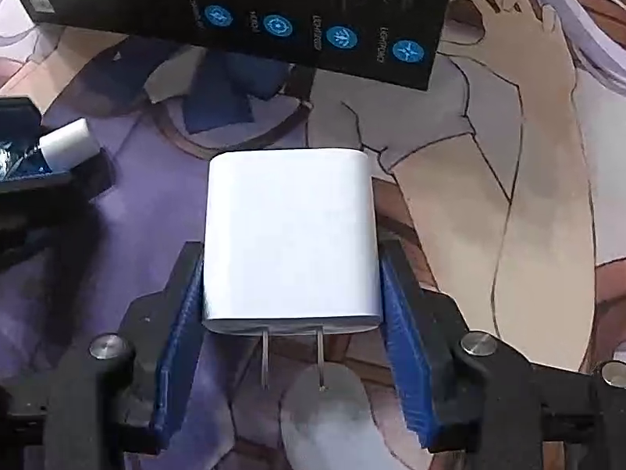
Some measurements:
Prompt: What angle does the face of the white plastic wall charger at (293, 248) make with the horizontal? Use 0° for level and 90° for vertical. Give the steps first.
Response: Normal (right, down, forward): (-0.02, -0.36, -0.93)
Up: (-0.01, -0.35, -0.94)
Result: 1 deg

